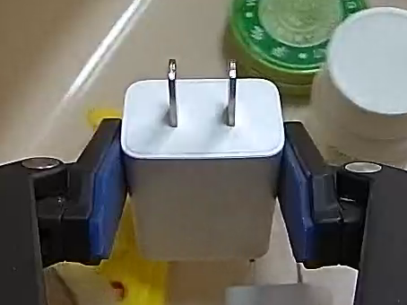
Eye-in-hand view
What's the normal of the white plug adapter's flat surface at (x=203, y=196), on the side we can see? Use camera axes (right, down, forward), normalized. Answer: (0.01, 0.77, -0.64)
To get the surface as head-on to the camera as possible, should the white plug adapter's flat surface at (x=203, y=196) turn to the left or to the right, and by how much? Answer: turn it 1 degree left
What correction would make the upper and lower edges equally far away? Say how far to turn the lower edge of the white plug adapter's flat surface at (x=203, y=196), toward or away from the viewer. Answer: turn it 54 degrees toward the viewer
